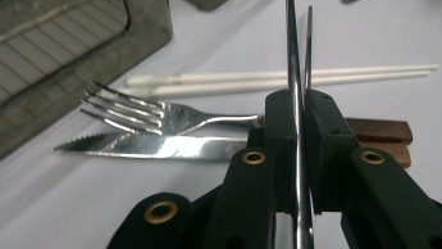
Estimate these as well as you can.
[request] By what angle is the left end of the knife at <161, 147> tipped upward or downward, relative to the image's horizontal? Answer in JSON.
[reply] {"direction": "up", "degrees": 2}
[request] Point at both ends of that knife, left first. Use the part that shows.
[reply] <55, 144> and <246, 149>
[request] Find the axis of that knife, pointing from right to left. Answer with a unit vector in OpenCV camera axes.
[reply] [-1.00, -0.04, 0.04]
